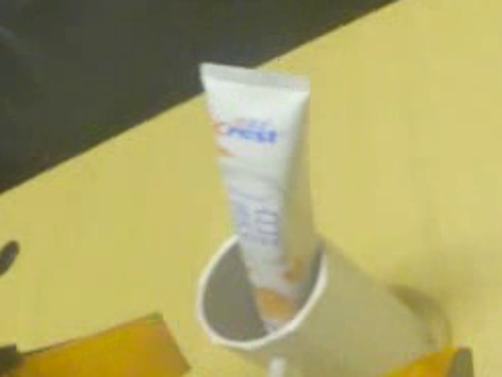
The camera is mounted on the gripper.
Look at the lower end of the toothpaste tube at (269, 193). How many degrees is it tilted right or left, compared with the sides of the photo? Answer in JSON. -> {"direction": "right", "degrees": 9}
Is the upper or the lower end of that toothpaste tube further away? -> Lower
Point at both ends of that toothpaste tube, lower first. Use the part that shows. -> (295, 325) and (253, 60)
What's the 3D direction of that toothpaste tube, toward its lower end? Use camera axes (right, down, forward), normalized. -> x=0.11, y=0.87, z=0.47
